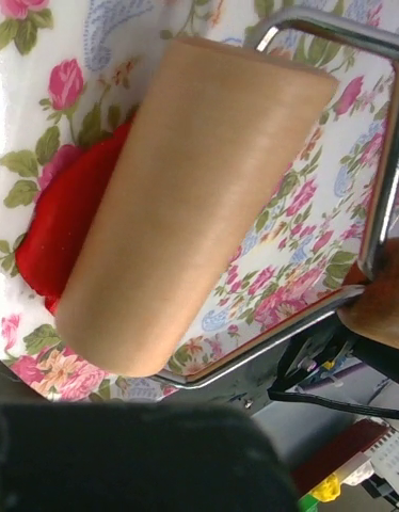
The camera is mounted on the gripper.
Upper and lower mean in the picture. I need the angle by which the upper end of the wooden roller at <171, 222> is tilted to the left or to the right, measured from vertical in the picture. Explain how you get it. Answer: Ends: upper <260, 52>; lower <96, 364>
Result: 28 degrees to the right
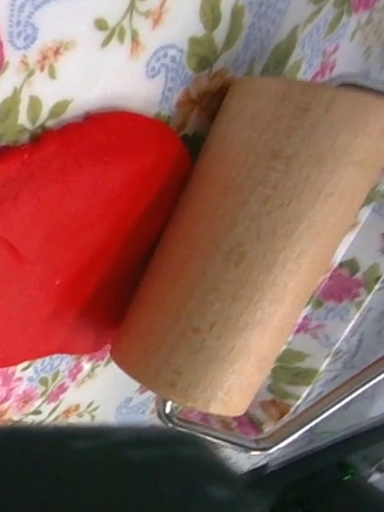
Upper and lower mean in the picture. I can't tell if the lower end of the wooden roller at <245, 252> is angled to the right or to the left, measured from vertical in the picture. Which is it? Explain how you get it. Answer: Ends: lower <170, 399>; upper <331, 84>
Result: to the left
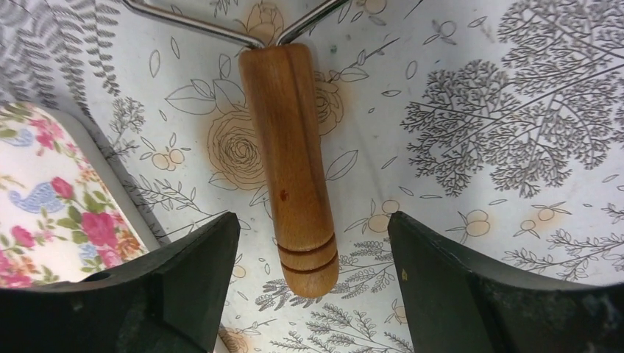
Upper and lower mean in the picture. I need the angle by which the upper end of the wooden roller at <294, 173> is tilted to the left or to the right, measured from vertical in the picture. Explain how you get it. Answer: Ends: upper <272, 46>; lower <315, 297>
Result: 10 degrees to the left
